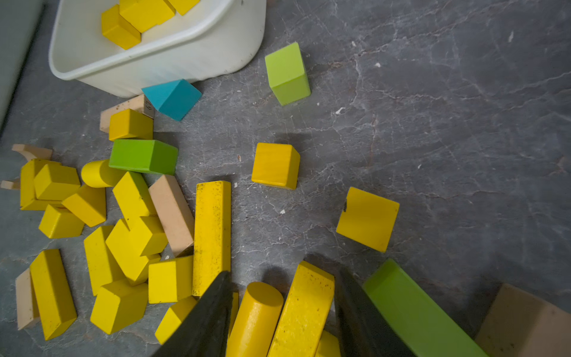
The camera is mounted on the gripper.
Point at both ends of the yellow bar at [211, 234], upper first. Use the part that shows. [215, 180] and [207, 295]
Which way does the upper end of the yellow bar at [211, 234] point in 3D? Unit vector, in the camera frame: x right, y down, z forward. (0.00, -0.99, 0.16)
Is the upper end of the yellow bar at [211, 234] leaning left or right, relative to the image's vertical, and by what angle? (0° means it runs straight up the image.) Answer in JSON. {"direction": "right", "degrees": 4}
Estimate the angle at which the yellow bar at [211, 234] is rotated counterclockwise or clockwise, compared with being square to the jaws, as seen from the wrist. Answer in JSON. {"direction": "none", "degrees": 0}
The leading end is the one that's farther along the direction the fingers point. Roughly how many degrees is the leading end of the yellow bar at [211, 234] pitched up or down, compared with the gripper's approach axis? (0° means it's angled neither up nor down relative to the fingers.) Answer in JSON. {"direction": "up", "degrees": 53}
